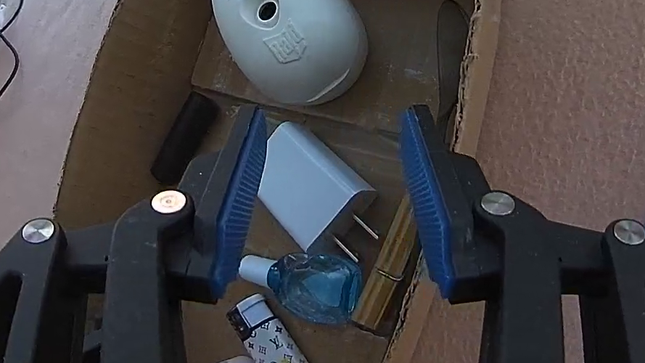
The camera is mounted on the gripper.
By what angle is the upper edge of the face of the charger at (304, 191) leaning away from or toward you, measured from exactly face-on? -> 5 deg away
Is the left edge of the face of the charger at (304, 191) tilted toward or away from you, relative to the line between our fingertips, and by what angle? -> 28 deg away
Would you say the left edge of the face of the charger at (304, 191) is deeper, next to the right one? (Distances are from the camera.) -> Yep
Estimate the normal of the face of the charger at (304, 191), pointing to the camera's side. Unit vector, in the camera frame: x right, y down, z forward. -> [-0.48, -0.08, -0.87]
